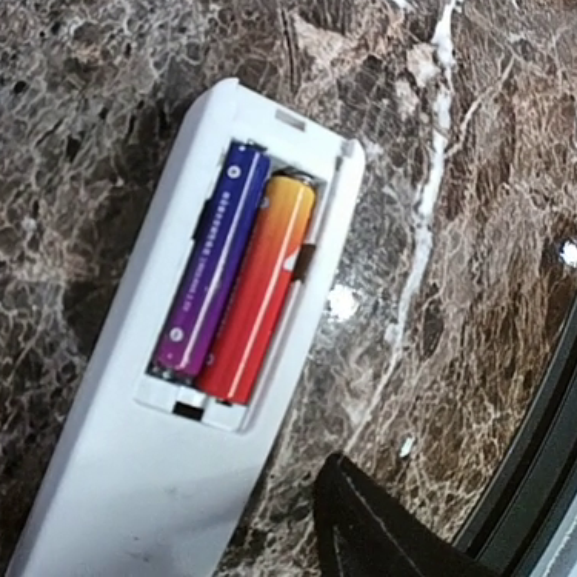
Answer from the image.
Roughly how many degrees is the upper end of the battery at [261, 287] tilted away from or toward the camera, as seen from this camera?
6° away
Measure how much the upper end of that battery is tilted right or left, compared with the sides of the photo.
18° right
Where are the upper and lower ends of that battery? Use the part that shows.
[295, 172] and [222, 400]
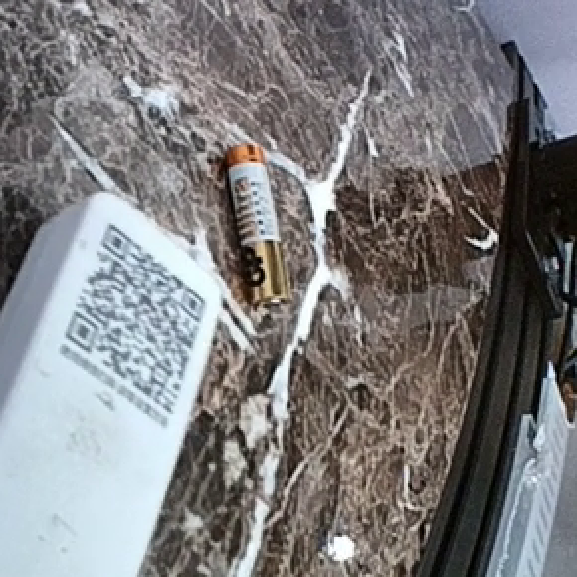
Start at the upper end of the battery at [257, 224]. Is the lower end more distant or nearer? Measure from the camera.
nearer
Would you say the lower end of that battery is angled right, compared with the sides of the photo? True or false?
true
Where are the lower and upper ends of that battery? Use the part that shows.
[268, 304] and [242, 145]
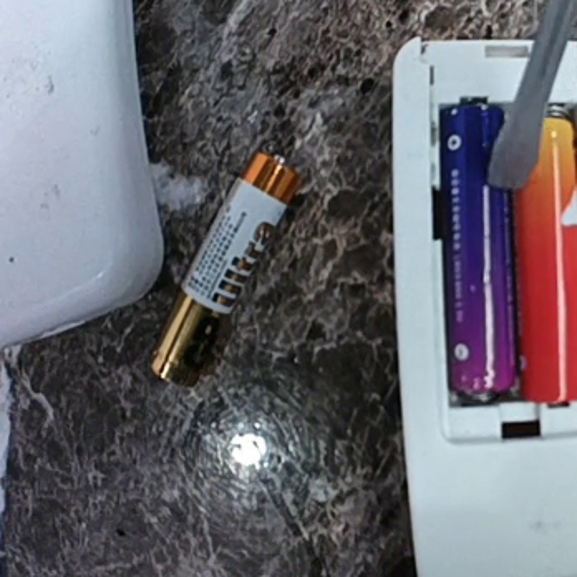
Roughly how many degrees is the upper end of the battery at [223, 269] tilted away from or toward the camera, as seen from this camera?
12° toward
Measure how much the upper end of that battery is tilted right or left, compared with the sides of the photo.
26° right
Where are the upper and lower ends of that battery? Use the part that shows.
[281, 159] and [171, 383]
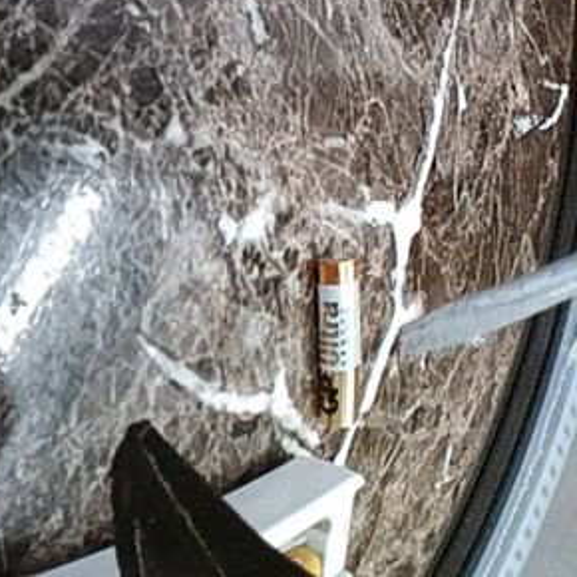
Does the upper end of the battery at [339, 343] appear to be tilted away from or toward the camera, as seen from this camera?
toward
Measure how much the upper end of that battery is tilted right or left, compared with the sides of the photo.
1° left
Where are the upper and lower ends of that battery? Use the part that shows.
[335, 259] and [339, 427]
